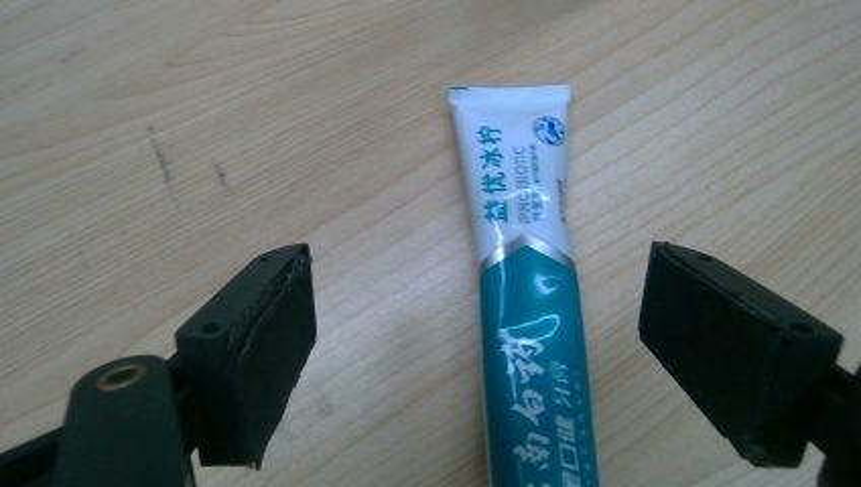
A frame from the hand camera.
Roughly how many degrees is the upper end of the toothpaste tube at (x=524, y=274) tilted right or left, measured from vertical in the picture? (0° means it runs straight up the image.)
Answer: Left by 5°.
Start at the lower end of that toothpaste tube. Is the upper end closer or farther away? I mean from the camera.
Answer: Farther away.
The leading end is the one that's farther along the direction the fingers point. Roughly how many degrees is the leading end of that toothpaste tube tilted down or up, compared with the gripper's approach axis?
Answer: Up by 52°.
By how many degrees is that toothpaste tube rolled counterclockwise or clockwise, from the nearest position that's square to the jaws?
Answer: Counterclockwise by 1°.
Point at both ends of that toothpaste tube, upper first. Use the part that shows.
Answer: (x=508, y=78) and (x=541, y=486)
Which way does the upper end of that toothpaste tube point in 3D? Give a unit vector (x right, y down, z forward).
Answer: [-0.01, -0.94, 0.33]
